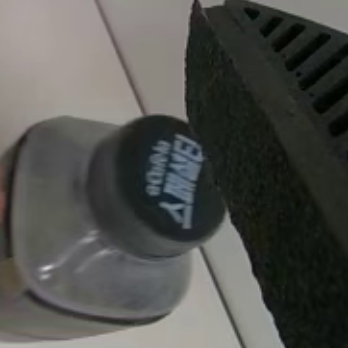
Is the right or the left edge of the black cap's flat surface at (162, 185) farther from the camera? Right.
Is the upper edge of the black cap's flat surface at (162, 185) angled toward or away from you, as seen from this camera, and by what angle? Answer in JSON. {"direction": "away", "degrees": 14}
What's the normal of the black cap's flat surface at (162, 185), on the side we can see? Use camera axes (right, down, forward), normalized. (0.39, -0.23, -0.89)
